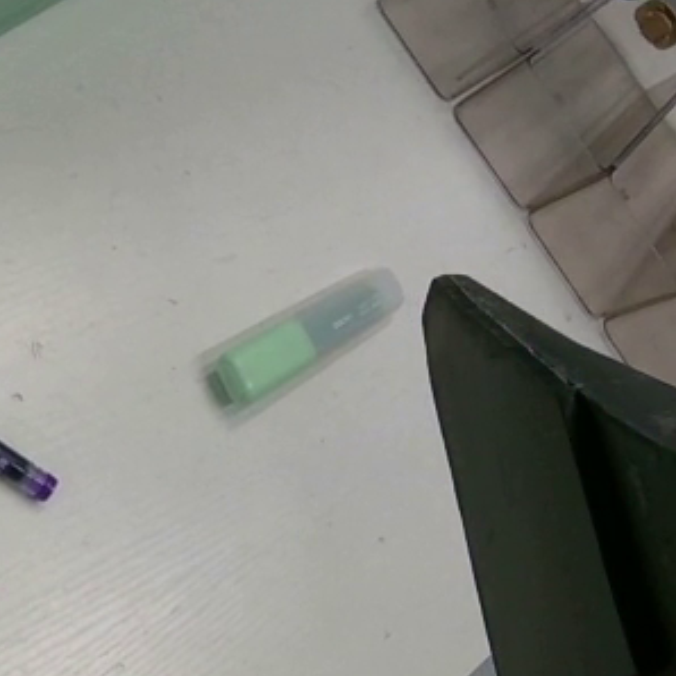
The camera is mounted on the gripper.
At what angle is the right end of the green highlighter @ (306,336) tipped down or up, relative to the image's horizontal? 29° up
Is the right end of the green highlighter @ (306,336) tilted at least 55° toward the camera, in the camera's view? no
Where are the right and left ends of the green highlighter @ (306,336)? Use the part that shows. (399,285) and (213,388)
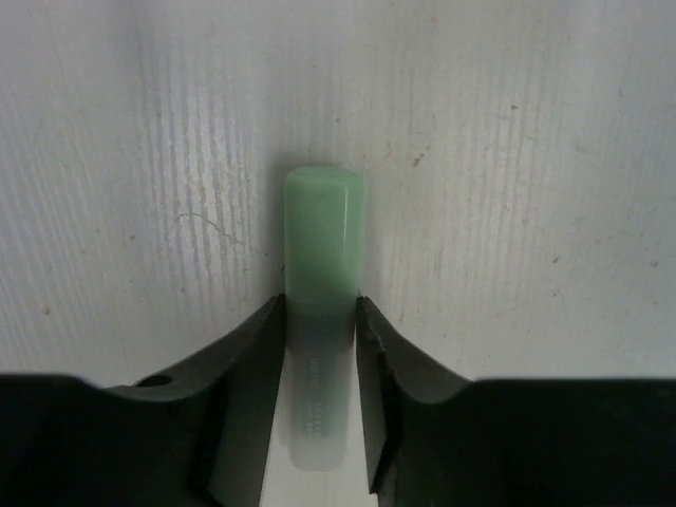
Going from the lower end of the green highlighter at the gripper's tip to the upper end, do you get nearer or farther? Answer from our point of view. nearer
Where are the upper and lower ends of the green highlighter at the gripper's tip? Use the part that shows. (325,167) and (317,470)
